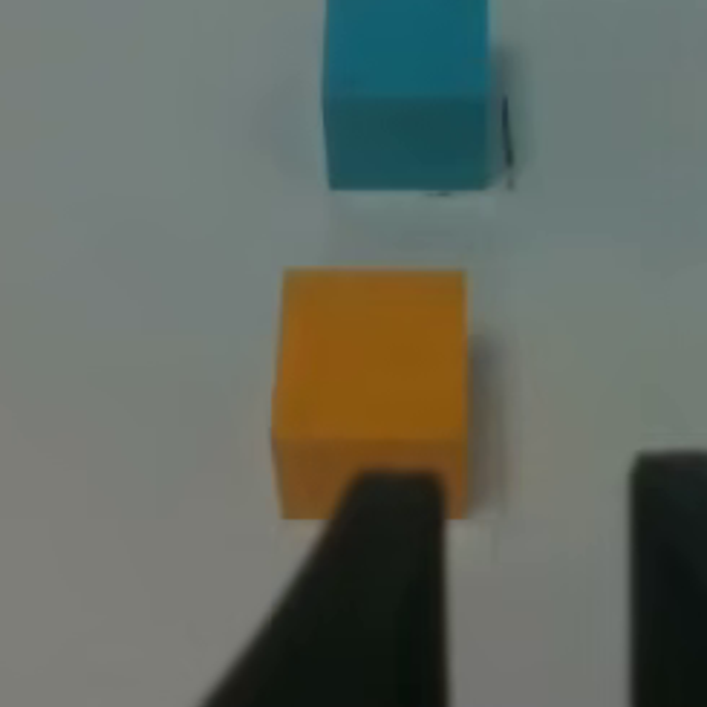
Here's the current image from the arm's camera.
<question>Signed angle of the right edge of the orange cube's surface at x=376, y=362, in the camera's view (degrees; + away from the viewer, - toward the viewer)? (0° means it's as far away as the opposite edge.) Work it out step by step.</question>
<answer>Normal (right, down, forward): (-0.10, -0.47, -0.88)
Result: -5</answer>
